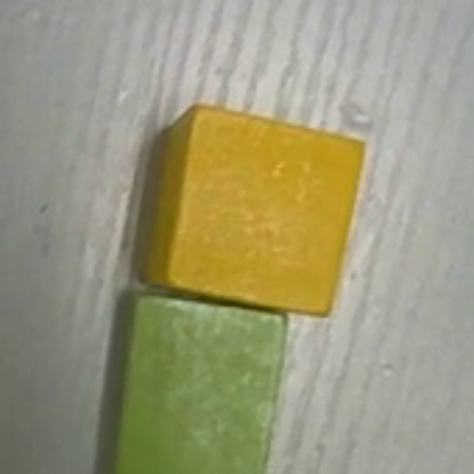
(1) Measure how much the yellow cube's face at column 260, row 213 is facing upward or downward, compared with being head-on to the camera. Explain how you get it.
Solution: Normal (right, down, forward): [0.17, 0.00, -0.99]
Result: Up by 1 deg.
